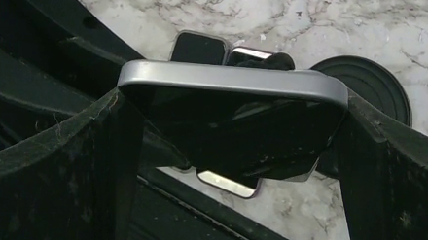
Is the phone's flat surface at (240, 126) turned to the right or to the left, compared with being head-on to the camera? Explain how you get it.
Normal (right, down, forward): (-0.14, 0.90, -0.40)
Result: left
